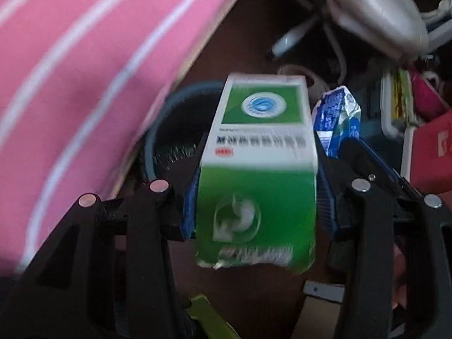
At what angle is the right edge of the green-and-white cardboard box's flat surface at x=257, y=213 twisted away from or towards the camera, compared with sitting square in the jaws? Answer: 2° away from the camera
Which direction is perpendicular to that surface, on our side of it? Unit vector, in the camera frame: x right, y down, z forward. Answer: (-0.08, -0.06, -1.00)
